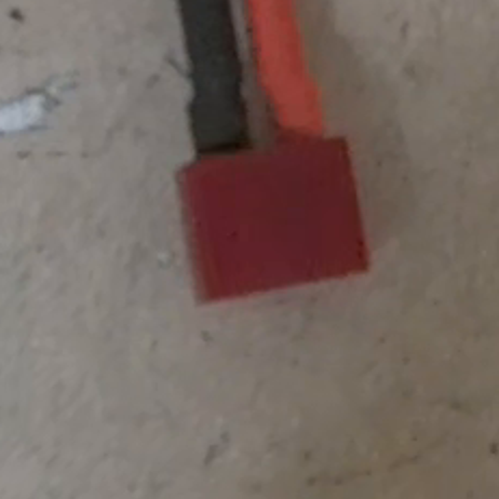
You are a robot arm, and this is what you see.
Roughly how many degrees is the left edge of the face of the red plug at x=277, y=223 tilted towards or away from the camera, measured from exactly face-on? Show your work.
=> Normal (right, down, forward): x=0.05, y=0.11, z=-0.99
Result: towards the camera by 4 degrees
